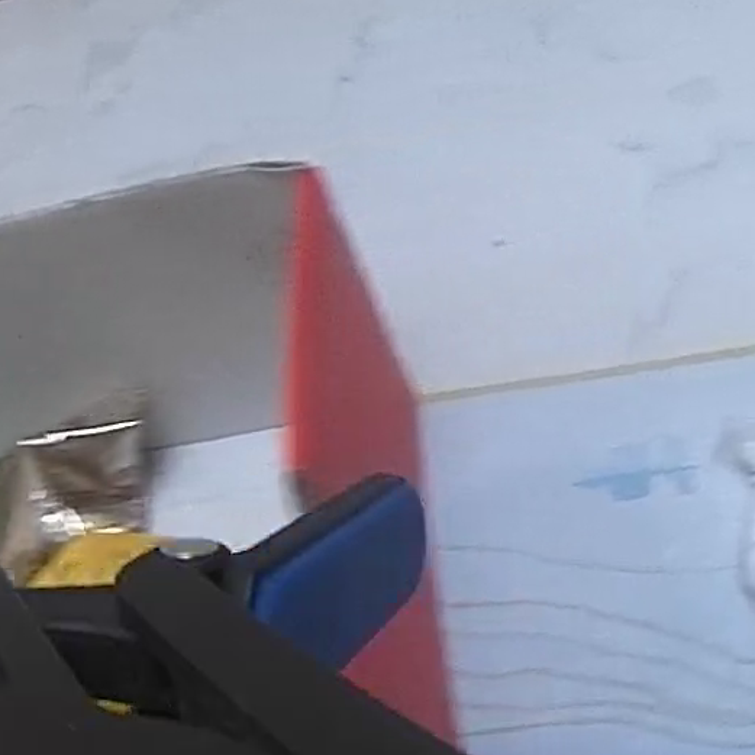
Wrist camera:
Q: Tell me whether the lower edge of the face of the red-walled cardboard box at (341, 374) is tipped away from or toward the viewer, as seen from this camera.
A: toward the viewer
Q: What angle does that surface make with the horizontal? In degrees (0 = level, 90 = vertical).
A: 89 degrees
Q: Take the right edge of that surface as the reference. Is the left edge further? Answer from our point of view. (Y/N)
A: N
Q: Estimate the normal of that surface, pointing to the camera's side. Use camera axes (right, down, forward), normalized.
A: x=0.96, y=-0.18, z=-0.23
